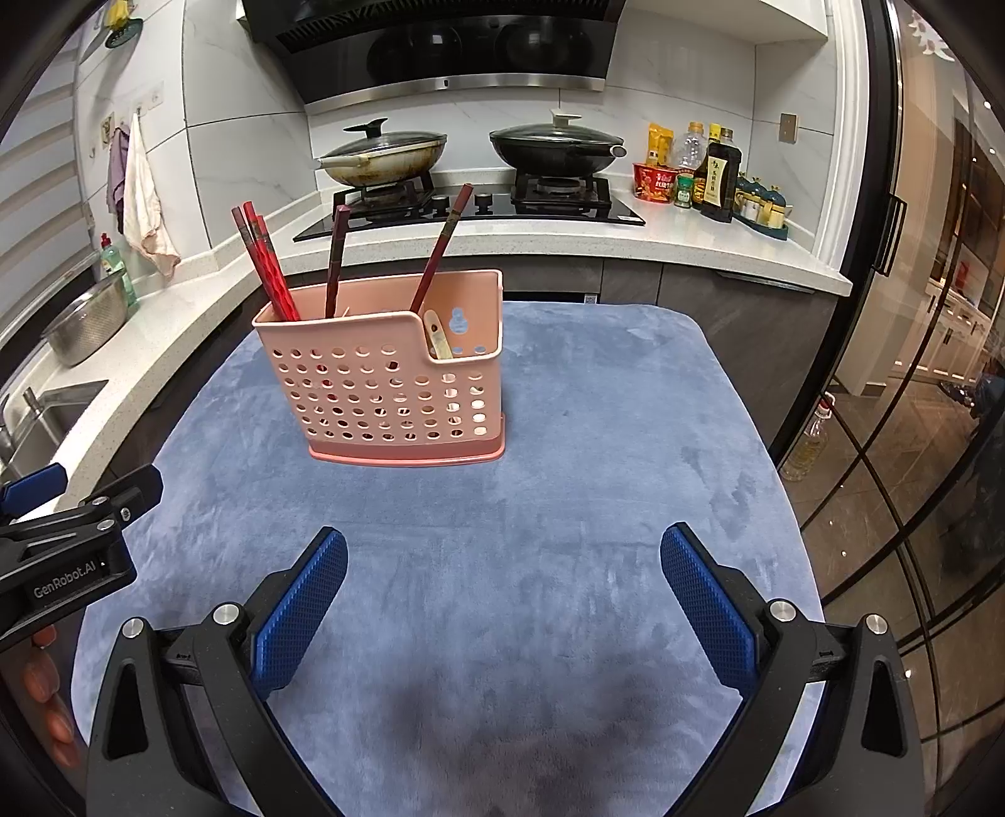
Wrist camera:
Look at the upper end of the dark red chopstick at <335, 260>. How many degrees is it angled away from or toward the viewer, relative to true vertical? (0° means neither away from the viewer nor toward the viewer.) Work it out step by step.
Ends: upper <343, 204>; lower <329, 317>
Axis, lower to upper (right, down, forward): (0.38, -0.50, -0.78)
Up: (-0.03, -0.73, -0.68)
Result: toward the viewer by 23 degrees

